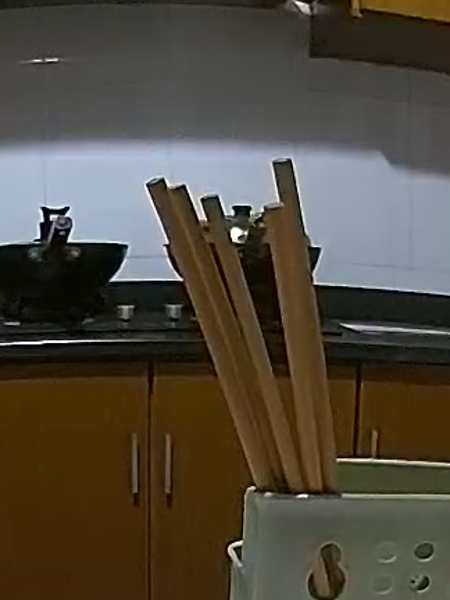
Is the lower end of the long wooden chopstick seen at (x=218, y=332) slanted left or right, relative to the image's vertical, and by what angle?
Right by 19°
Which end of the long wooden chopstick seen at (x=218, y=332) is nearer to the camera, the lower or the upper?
Upper
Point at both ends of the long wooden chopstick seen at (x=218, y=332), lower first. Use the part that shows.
(x=270, y=492) and (x=162, y=175)
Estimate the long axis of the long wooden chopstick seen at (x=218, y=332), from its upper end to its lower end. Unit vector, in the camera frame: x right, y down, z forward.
x=0.30, y=0.93, z=0.21
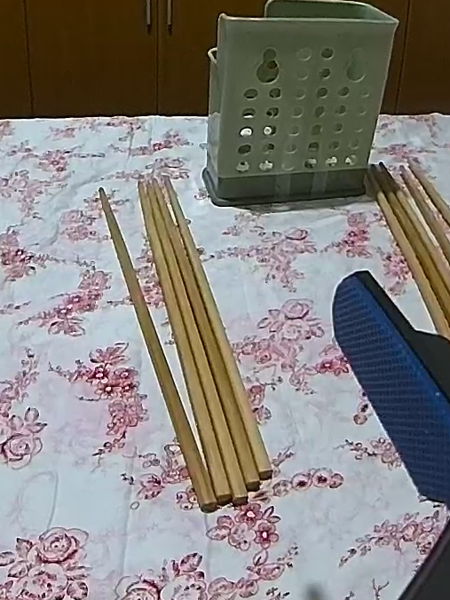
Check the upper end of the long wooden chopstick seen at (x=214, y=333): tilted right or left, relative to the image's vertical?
Left
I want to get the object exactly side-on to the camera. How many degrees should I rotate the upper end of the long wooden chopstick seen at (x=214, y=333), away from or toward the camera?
Turn it toward the camera by 47°
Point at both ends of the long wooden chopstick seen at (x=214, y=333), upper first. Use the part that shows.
(x=163, y=177) and (x=262, y=487)
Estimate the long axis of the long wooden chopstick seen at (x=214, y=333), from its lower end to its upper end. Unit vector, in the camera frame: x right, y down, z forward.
x=-0.25, y=-0.66, z=0.71
